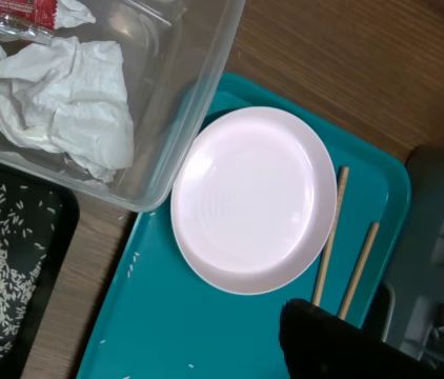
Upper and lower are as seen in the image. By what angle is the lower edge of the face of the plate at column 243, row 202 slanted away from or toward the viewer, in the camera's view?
9° away from the viewer
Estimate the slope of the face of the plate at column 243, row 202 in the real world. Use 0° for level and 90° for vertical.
1°
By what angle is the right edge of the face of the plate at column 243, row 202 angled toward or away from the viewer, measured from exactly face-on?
33° away from the viewer
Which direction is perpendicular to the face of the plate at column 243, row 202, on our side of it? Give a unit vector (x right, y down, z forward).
(0.50, 0.09, -0.86)
